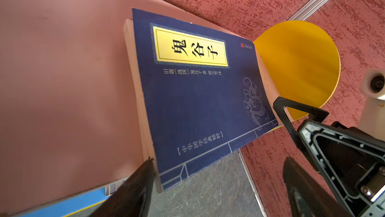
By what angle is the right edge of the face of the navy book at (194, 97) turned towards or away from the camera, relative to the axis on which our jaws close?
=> Away by 43 deg.
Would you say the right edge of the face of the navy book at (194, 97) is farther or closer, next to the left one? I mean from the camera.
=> Farther.
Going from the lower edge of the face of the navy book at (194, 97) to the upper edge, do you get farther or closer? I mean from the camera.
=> Farther.
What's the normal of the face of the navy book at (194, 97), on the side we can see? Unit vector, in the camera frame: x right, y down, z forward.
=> [0.56, -0.25, -0.79]
